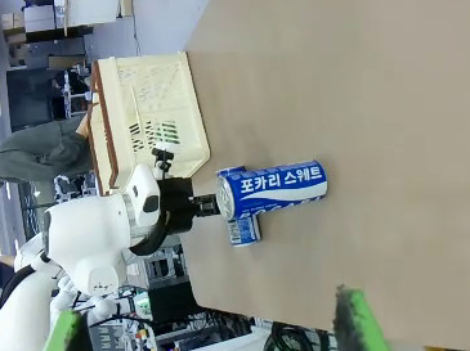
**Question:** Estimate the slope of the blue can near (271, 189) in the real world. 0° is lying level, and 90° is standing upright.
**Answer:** 81°

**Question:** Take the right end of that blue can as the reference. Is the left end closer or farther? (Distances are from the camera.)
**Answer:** closer

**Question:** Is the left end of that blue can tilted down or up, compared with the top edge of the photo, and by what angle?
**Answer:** down by 11°

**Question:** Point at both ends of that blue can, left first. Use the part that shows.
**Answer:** (216, 199) and (327, 178)

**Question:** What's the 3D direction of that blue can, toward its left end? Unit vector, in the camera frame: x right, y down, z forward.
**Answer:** [-0.96, 0.17, -0.23]

